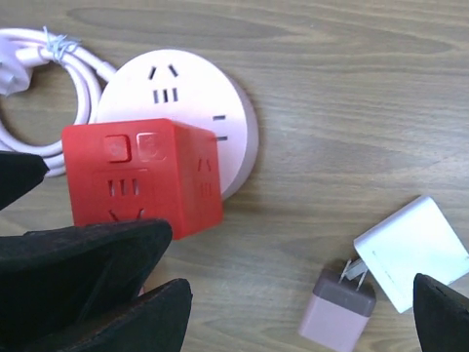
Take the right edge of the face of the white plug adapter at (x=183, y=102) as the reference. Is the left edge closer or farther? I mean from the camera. farther
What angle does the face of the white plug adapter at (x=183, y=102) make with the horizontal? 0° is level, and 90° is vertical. 0°
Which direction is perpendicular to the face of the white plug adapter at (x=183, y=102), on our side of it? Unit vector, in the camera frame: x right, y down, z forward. [-0.28, 0.00, -0.96]
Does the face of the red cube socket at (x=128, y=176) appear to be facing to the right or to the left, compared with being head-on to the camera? to the left
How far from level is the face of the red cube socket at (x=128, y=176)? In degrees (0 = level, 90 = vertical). 1°
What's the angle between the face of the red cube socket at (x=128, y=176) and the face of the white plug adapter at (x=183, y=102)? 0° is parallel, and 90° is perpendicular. 1°
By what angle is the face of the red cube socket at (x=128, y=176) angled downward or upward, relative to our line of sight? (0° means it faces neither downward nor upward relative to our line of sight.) 3° downward
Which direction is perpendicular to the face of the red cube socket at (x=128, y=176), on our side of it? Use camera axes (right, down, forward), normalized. [-0.29, 0.02, -0.96]
